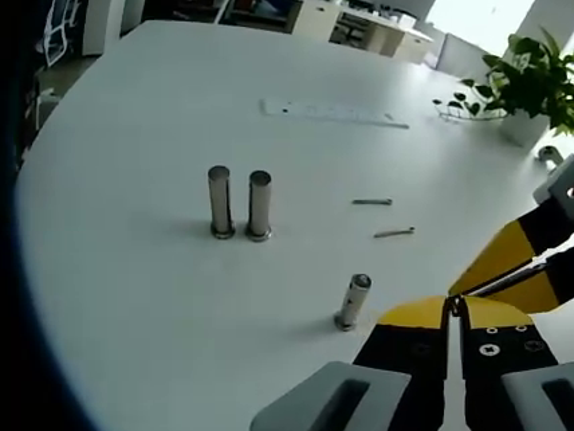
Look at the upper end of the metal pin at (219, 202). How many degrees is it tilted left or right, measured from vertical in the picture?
Left by 4°.
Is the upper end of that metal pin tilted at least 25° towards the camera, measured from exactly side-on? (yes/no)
Yes.
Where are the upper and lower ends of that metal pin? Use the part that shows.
(218, 165) and (223, 238)
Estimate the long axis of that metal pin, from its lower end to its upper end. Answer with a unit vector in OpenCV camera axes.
x=0.09, y=-0.72, z=-0.68
